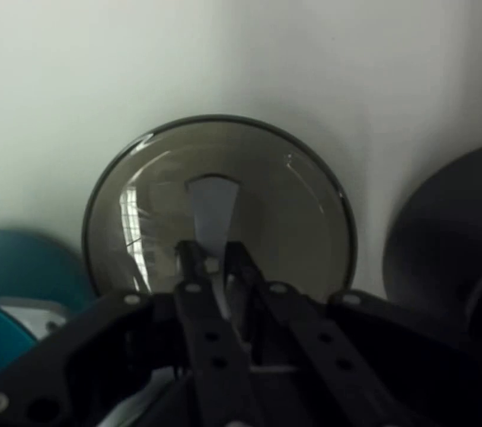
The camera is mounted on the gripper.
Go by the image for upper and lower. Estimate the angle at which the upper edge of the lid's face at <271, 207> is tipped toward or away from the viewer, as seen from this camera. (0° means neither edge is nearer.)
Toward the viewer by 8 degrees.
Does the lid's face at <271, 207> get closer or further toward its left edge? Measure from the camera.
Closer.
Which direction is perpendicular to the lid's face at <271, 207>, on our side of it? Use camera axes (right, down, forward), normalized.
(0.11, 0.14, -0.98)
